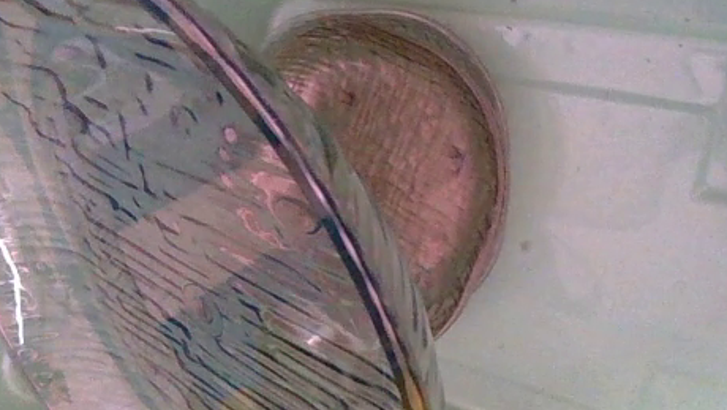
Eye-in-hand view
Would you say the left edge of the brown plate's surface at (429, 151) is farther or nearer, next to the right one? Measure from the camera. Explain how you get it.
Normal (right, down, forward): [-0.58, 0.21, -0.79]
Result: farther
